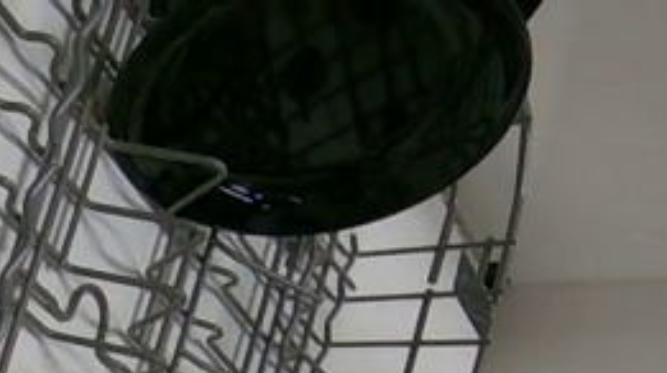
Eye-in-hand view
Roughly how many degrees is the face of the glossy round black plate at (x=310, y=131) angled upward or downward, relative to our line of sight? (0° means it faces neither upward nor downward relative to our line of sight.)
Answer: Downward by 42 deg
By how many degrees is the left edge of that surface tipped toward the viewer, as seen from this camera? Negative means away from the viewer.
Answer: 1
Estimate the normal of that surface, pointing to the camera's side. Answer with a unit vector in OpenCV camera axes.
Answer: (0.02, 0.70, -0.71)
